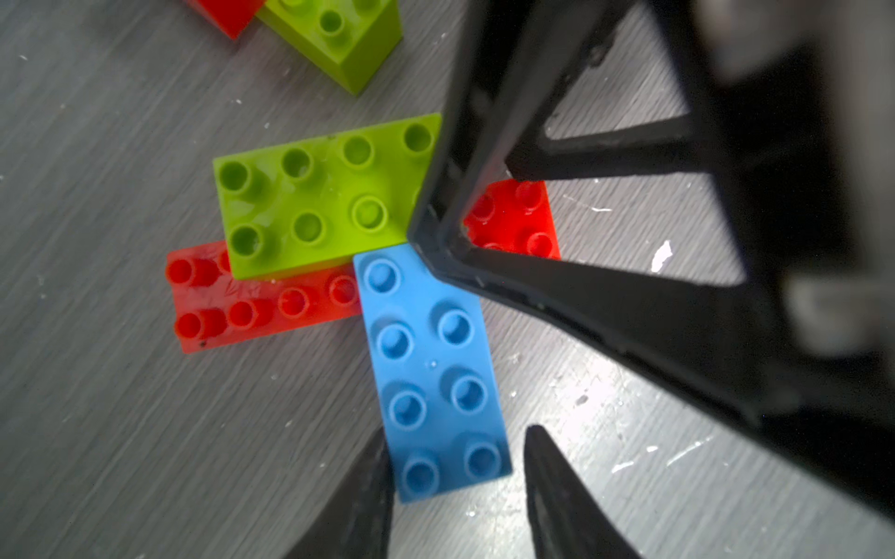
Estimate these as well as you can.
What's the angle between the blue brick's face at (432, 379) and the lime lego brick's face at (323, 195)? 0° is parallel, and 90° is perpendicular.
4 degrees

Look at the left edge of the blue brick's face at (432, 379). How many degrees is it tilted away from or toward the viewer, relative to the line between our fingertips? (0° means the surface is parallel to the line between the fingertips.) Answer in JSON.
{"direction": "toward", "degrees": 4}

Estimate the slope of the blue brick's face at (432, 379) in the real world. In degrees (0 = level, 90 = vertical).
3 degrees

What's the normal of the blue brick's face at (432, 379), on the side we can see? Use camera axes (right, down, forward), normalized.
x=0.04, y=-0.07, z=-1.00

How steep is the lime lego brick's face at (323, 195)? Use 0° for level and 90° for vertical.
1 degree

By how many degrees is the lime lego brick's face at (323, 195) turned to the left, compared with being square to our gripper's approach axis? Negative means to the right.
-3

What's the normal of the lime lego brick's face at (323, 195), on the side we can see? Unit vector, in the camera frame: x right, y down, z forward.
x=0.03, y=-0.01, z=-1.00

